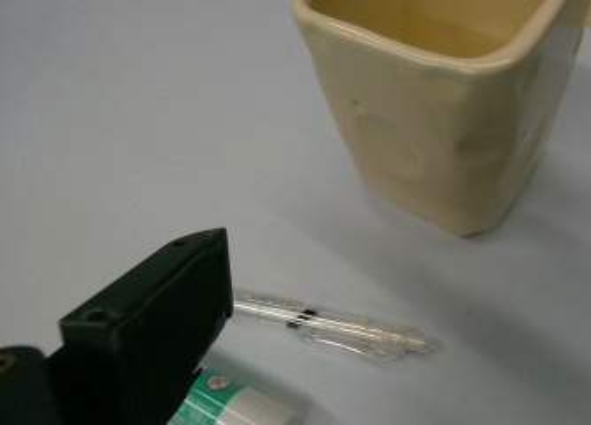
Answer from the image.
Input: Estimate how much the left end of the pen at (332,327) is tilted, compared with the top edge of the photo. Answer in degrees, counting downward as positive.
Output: -15
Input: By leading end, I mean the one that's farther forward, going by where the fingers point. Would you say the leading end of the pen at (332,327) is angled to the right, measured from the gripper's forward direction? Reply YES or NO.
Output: NO
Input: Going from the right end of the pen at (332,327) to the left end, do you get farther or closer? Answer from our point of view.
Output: farther
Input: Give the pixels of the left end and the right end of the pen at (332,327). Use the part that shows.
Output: (231,300) and (431,354)
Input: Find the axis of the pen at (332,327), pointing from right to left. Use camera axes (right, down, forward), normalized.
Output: (-0.87, -0.16, 0.46)
